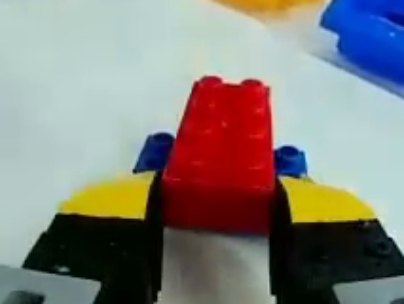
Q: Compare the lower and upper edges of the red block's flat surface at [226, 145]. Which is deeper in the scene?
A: upper
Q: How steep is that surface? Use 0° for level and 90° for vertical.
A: 13 deg
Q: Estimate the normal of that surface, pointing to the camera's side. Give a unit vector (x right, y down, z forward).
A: x=-0.06, y=-0.75, z=-0.66
